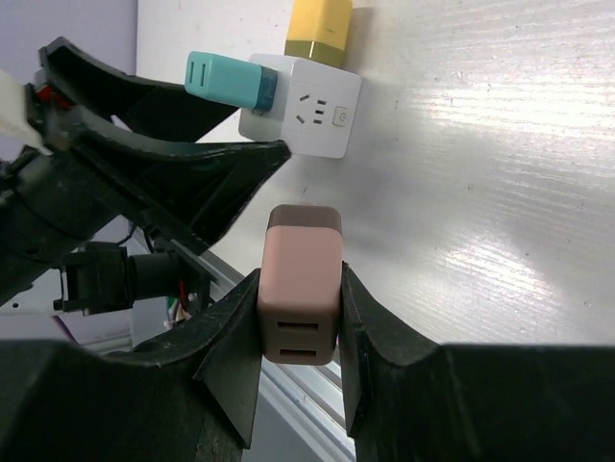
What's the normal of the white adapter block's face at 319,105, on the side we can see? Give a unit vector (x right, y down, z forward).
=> (0.56, 0.41, -0.72)
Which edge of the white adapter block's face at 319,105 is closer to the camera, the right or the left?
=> left
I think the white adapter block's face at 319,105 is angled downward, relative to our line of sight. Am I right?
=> yep
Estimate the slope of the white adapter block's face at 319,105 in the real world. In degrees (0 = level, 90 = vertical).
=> 89 degrees
